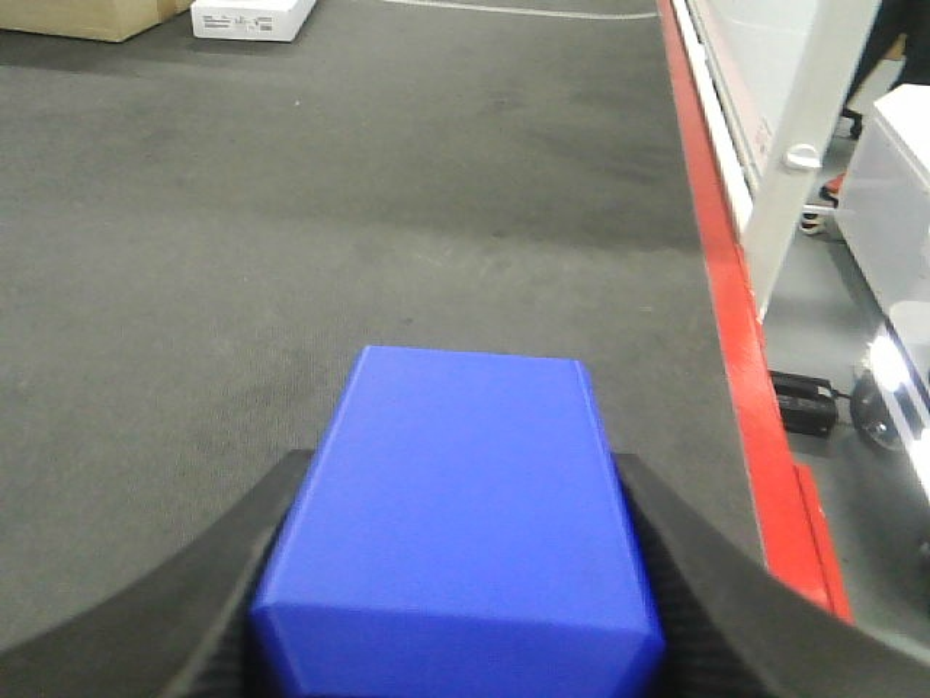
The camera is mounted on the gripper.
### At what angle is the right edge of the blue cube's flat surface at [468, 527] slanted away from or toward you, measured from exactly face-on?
away by 5 degrees

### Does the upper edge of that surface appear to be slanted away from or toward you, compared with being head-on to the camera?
away

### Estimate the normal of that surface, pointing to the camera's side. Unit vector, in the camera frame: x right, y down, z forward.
(0.06, -0.87, -0.49)

